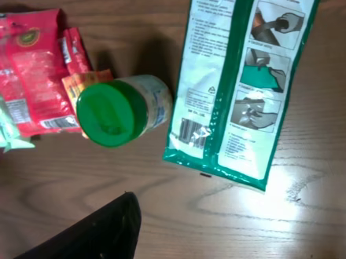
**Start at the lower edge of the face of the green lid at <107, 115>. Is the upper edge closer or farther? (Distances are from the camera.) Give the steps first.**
Normal (right, down, forward): [-0.45, 0.30, -0.84]
Result: closer

